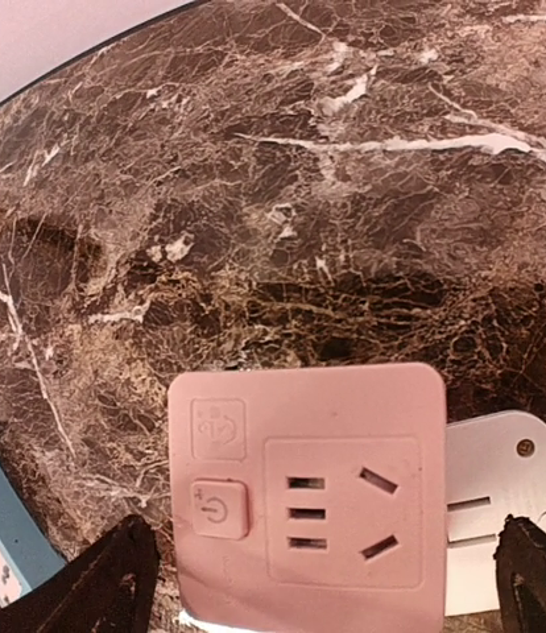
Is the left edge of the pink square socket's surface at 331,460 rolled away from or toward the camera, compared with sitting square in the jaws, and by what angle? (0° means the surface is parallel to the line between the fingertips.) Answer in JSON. {"direction": "away", "degrees": 12}
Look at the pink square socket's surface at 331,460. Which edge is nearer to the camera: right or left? right
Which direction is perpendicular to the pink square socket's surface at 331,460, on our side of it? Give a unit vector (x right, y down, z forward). x=-0.33, y=-0.18, z=-0.93
